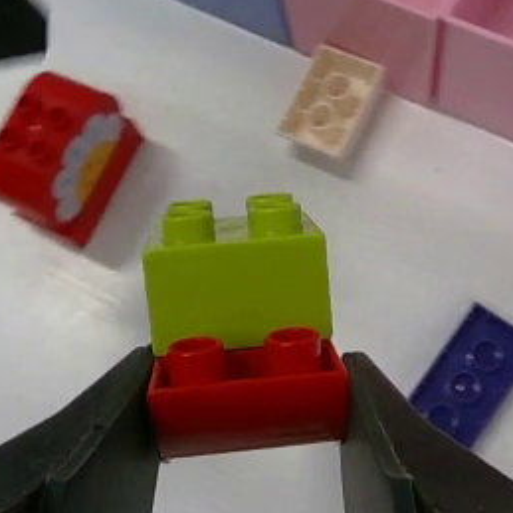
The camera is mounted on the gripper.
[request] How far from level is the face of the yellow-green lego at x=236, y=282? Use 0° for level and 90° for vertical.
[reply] 28 deg
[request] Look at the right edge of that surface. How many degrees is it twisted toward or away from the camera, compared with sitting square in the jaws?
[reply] away by 5 deg
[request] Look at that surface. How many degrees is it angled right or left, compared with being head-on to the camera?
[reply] right by 1 deg
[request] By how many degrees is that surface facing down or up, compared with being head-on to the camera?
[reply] down by 11 deg
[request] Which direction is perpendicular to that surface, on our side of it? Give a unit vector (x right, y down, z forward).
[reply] (0.04, 0.15, -0.99)
